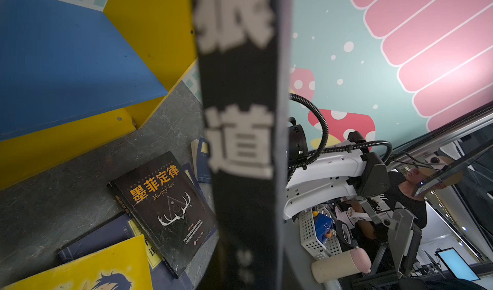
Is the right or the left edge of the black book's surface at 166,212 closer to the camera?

left

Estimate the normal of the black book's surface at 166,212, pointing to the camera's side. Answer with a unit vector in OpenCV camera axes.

[0.72, -0.50, -0.48]

